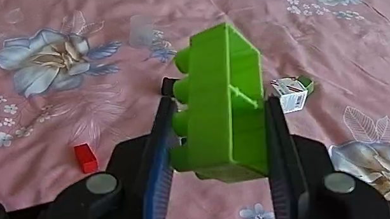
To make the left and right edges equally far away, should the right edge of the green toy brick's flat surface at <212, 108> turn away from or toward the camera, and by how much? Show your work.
Normal (right, down, forward): (-0.42, -0.30, -0.86)
Result: turn it away from the camera by 24°
